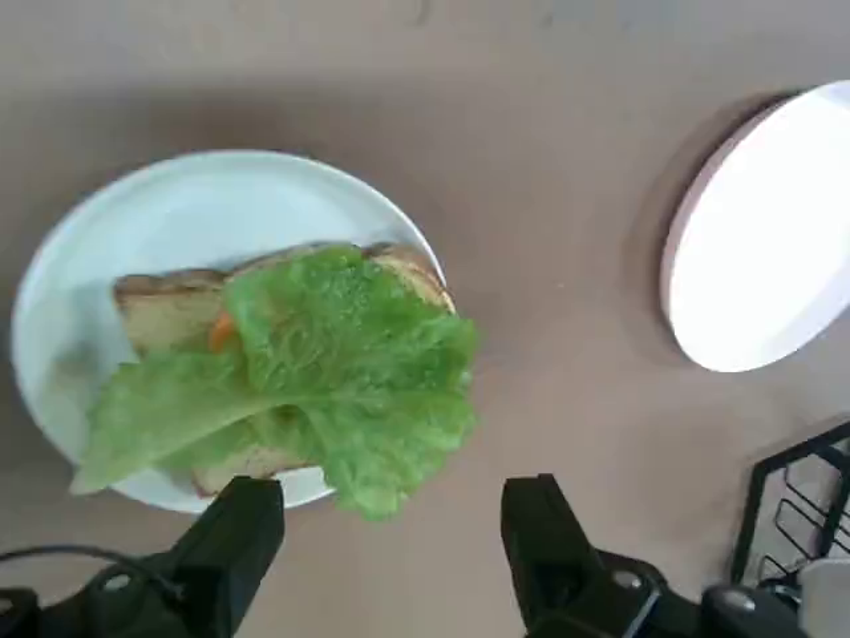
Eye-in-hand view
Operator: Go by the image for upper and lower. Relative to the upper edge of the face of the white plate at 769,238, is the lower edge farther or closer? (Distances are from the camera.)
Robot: Farther
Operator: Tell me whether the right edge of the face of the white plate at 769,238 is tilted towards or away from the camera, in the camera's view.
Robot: Away
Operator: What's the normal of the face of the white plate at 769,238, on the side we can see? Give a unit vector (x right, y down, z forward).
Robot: (0.32, 0.41, -0.85)
